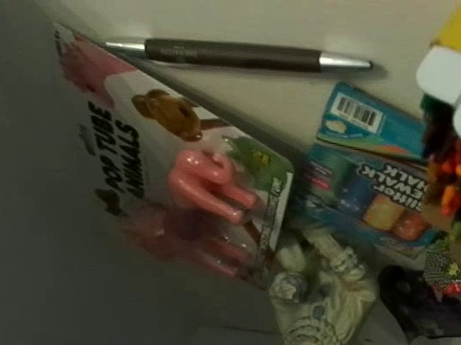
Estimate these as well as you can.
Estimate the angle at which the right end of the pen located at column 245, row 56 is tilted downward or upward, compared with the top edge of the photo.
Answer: downward by 4°
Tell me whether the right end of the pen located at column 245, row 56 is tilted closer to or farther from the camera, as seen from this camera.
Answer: closer to the camera
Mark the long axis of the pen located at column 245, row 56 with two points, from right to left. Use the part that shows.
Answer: column 372, row 65 and column 103, row 45
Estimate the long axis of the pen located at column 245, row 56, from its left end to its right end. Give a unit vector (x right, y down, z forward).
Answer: x=0.90, y=0.06, z=-0.43
